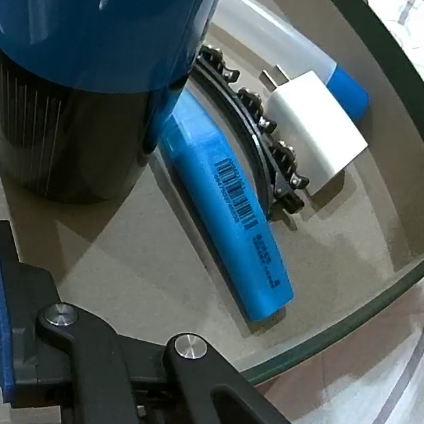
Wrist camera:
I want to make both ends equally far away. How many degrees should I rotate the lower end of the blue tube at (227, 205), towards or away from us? turn it away from us by 4°
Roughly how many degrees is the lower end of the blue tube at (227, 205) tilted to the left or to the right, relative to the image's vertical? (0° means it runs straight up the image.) to the right by 25°
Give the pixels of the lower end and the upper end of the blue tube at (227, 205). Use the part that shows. (271, 315) and (172, 99)
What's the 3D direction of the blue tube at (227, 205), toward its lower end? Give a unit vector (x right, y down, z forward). (0.45, 0.89, -0.07)
